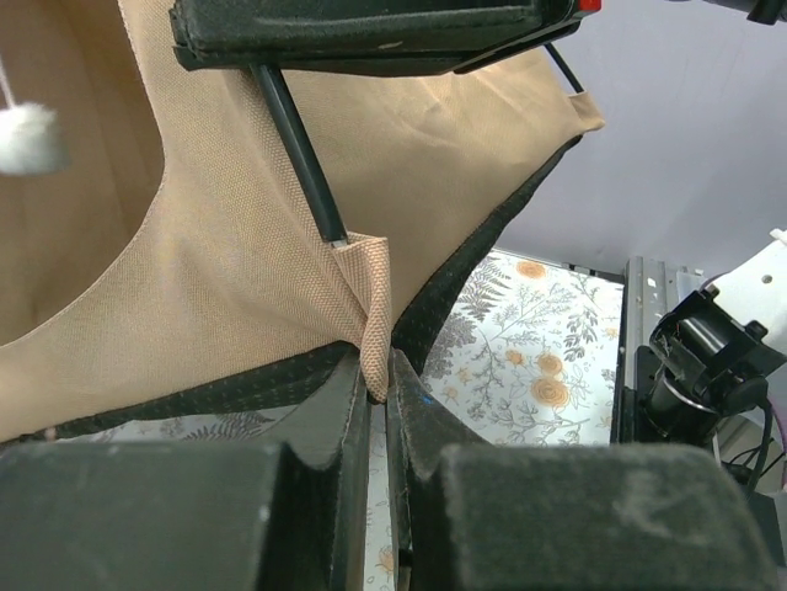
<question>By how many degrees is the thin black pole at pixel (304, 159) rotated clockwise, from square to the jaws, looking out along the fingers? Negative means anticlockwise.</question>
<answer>-27</answer>
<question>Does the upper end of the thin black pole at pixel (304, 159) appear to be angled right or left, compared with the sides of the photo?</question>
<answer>left</answer>
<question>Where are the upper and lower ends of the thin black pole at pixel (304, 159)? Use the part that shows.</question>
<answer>(263, 63) and (340, 246)</answer>
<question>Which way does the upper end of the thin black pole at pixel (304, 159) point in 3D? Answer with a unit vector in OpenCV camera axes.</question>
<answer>x=-0.37, y=-0.90, z=-0.22</answer>
